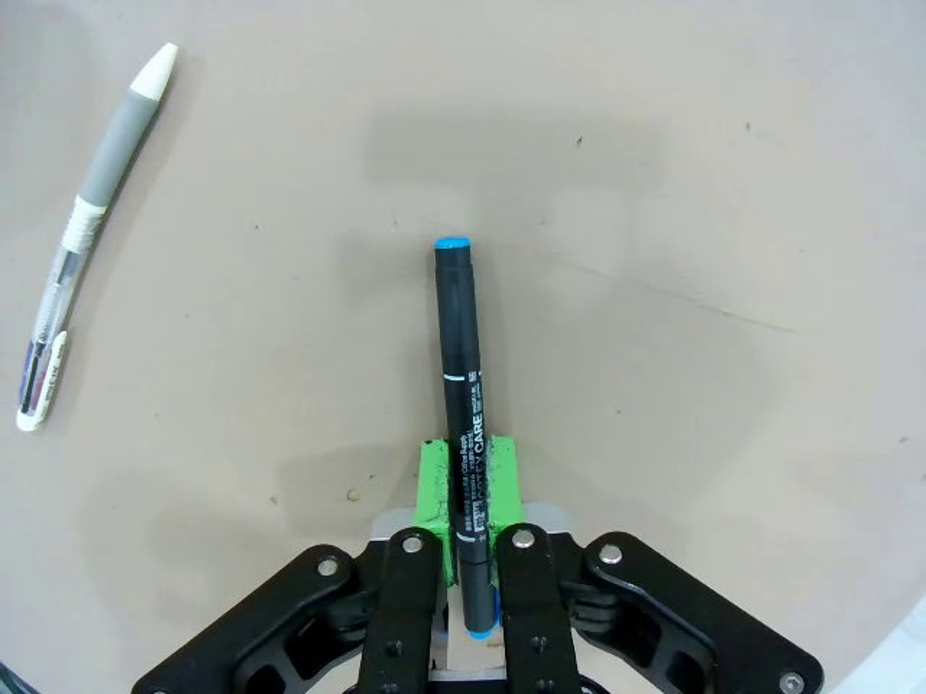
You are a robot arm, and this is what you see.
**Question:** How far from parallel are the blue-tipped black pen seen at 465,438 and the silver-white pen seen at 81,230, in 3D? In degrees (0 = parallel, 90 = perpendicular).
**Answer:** 39 degrees

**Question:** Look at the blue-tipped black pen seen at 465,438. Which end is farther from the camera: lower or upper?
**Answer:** lower

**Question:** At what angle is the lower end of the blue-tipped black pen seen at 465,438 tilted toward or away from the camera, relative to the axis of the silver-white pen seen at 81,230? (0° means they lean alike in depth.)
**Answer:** toward by 3 degrees

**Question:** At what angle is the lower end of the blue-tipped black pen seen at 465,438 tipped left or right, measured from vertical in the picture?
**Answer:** right by 4 degrees

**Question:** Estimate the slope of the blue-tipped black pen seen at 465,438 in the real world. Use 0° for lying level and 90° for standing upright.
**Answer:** 8 degrees

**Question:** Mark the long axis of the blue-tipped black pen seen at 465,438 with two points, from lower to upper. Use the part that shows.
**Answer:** 480,638 and 451,237

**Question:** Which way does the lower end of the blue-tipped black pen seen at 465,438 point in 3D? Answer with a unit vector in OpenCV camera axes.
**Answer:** x=0.07, y=0.99, z=0.13

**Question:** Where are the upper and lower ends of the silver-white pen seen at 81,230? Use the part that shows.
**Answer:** 173,44 and 26,431

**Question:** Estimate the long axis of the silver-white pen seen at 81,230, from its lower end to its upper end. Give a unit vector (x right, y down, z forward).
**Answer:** x=0.57, y=-0.79, z=-0.22

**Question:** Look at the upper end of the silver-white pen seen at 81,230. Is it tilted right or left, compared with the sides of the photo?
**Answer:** right

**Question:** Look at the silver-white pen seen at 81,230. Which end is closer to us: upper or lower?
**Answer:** upper

